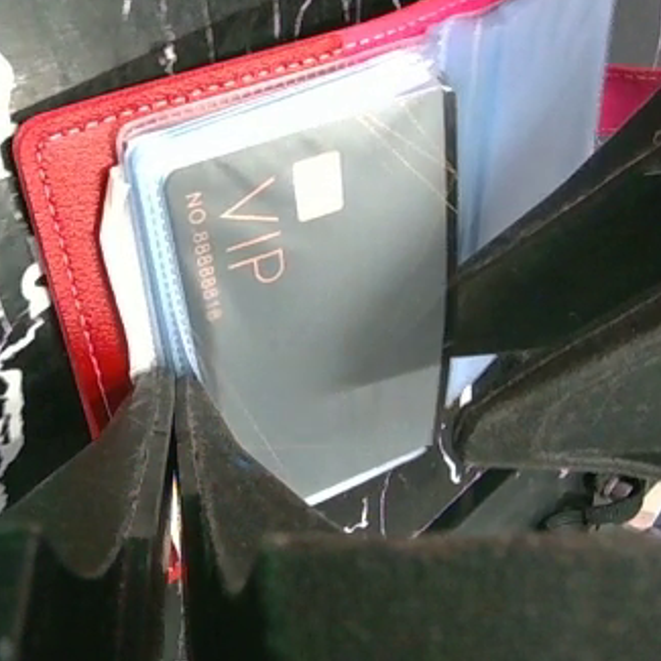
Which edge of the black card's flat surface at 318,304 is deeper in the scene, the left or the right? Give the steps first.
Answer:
Normal (right, down, forward): x=0.50, y=0.49, z=-0.72
Result: the right edge
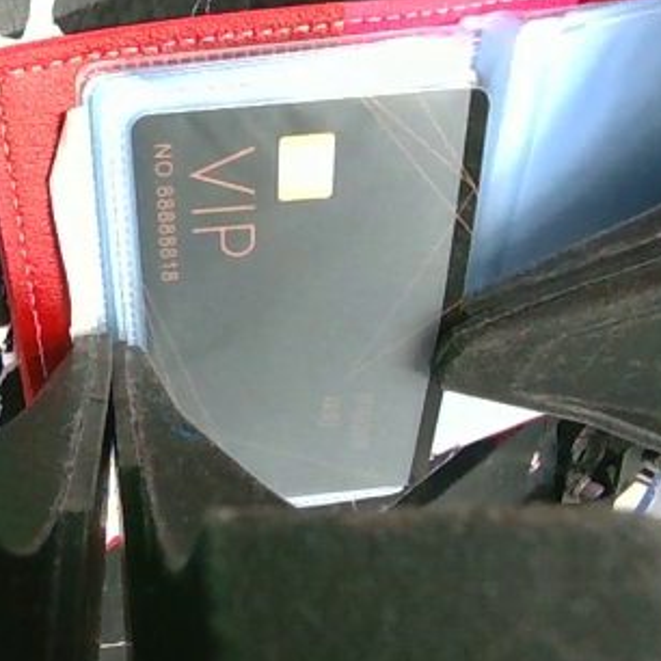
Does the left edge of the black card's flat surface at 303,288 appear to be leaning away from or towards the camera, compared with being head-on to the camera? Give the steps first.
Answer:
Normal (right, down, forward): x=0.38, y=0.52, z=-0.77
Result: towards the camera
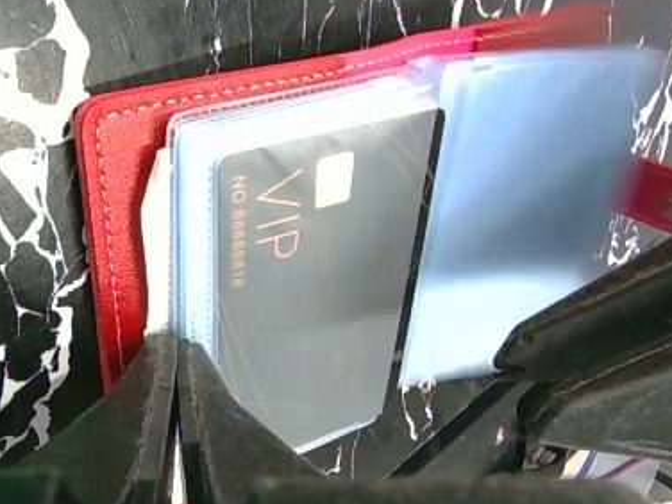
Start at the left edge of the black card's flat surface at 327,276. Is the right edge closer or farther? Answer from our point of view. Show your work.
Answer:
Normal (right, down, forward): x=0.67, y=0.40, z=-0.63
Result: farther
